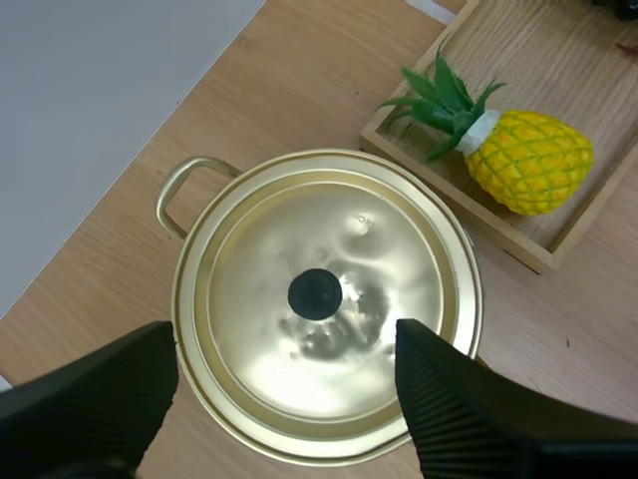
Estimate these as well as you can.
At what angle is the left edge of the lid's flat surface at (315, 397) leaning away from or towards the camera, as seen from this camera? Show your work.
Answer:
Normal (right, down, forward): x=-0.16, y=-0.17, z=-0.97
Result: Away from the camera by 10 degrees
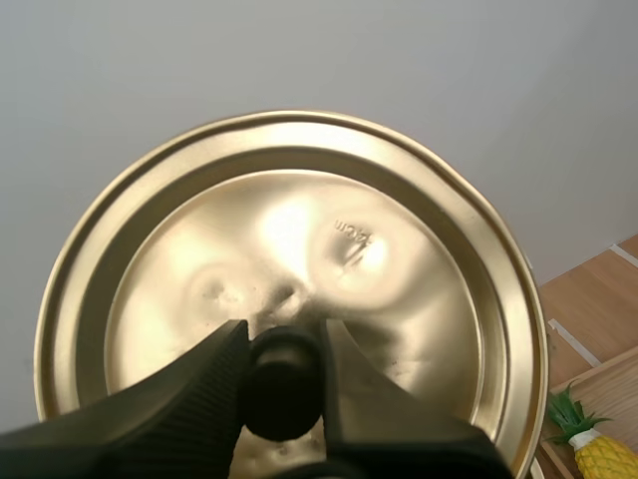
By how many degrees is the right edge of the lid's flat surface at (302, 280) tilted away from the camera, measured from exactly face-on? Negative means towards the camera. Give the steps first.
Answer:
Normal (right, down, forward): x=-0.03, y=0.05, z=-1.00
Result: -4
